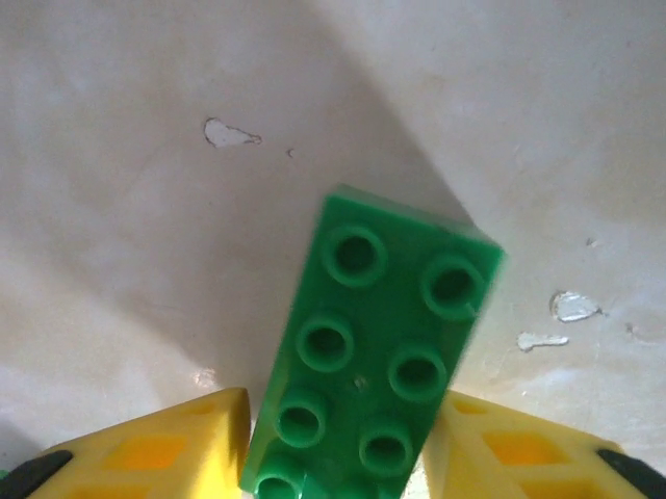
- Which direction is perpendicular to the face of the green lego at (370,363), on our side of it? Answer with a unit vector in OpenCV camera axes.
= x=-0.14, y=0.24, z=-0.96
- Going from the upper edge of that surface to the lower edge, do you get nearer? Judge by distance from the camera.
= Nope
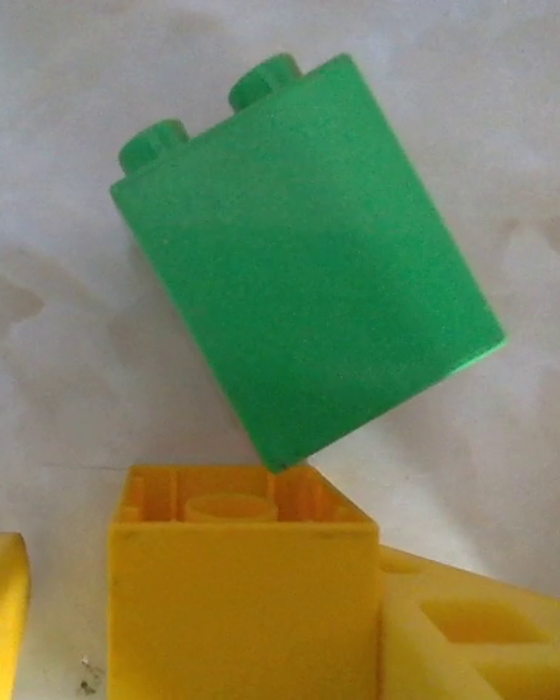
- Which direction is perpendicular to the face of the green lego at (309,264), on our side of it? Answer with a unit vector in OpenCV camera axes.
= x=0.16, y=0.01, z=-0.99
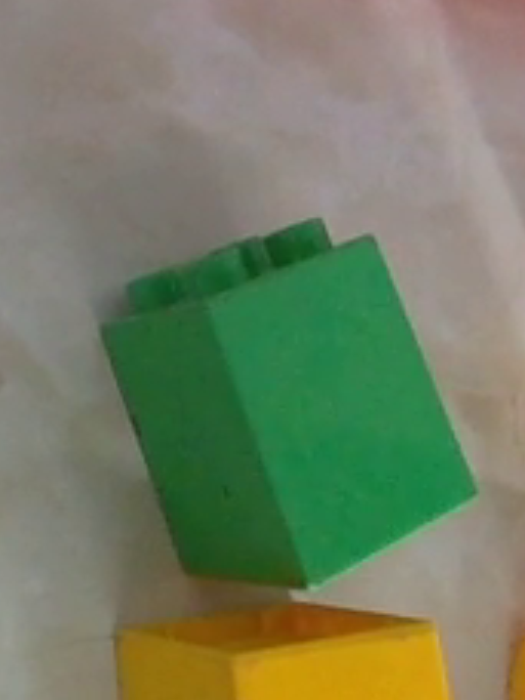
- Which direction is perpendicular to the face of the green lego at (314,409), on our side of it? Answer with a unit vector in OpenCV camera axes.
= x=0.53, y=-0.12, z=-0.84
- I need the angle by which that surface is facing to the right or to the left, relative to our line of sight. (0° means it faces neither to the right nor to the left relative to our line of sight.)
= 35° to the right
